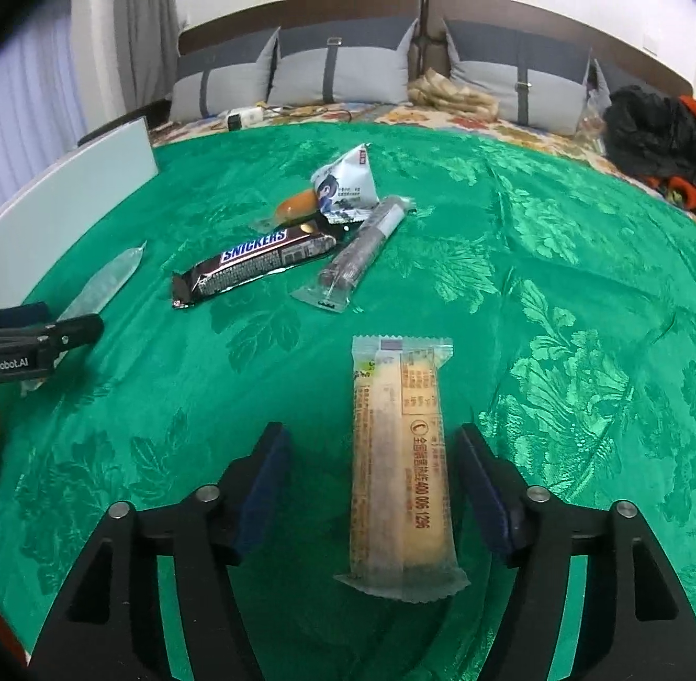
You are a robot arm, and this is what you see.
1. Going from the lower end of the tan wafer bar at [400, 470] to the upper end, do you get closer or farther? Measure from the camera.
farther
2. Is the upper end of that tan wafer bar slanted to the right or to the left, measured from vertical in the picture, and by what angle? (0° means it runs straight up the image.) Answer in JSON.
{"direction": "left", "degrees": 1}
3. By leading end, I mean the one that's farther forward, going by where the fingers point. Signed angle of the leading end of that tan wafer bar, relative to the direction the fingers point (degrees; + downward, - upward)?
-37
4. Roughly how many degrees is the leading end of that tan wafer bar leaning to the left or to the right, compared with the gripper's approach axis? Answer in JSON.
{"direction": "right", "degrees": 1}
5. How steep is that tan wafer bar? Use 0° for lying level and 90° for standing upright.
1 degree
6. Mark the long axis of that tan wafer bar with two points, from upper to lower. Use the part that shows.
[395, 333] and [401, 604]
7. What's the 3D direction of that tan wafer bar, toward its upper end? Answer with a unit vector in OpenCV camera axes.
[0.05, -0.77, 0.64]
